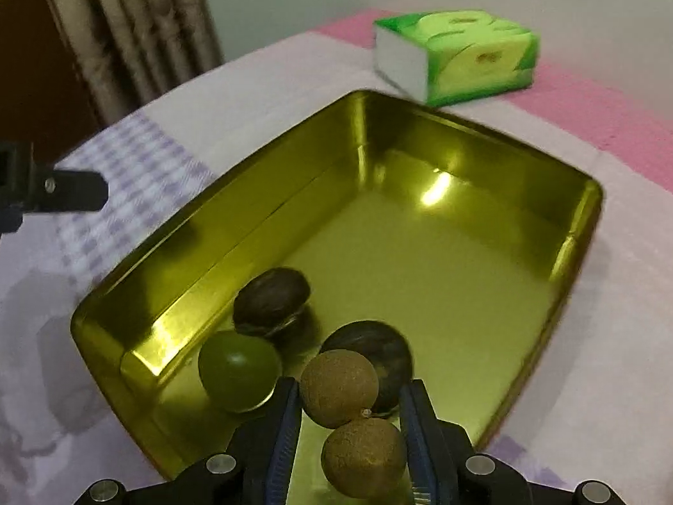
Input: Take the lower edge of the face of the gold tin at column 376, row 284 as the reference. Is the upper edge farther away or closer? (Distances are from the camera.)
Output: Farther away.
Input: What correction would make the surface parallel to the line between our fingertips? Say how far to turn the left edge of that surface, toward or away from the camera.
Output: Turn it toward the camera by 5 degrees.
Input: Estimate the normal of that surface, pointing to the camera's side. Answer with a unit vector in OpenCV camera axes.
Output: [-0.11, -0.63, -0.77]
